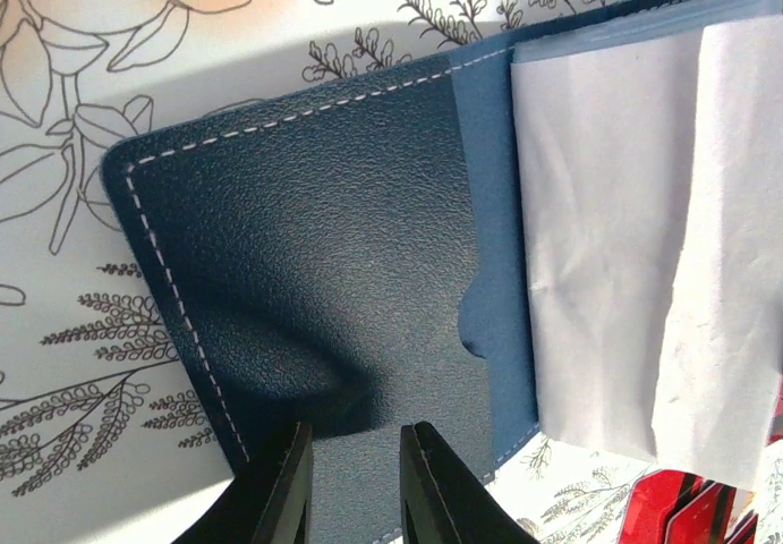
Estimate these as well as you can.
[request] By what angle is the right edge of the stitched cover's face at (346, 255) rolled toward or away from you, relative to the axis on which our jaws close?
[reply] 29 deg away
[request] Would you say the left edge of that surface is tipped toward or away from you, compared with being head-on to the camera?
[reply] toward
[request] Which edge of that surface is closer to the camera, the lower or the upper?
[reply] upper
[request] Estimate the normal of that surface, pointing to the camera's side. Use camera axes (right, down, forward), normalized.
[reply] [0.54, 0.27, -0.80]
